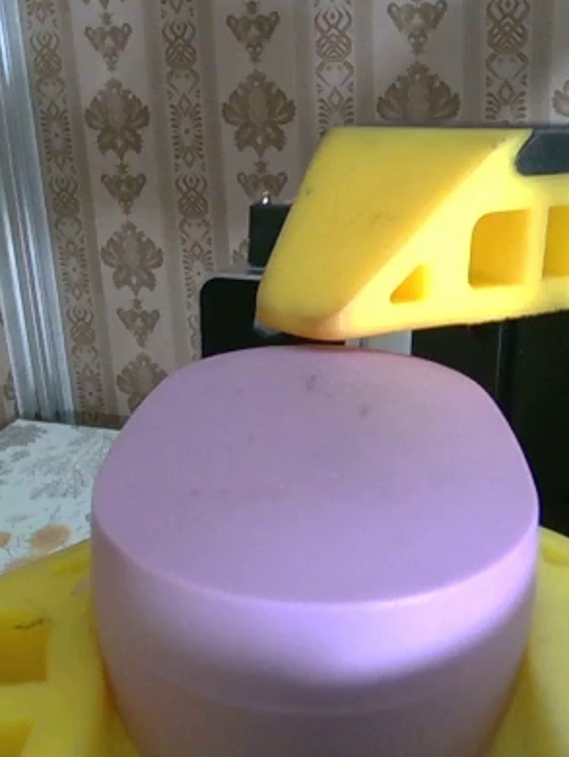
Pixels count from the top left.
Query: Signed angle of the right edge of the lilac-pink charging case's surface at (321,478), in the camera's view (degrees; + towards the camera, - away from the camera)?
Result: -5
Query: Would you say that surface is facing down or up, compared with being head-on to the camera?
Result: Up
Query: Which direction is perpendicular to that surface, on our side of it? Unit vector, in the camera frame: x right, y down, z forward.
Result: [0.03, -0.84, -0.54]
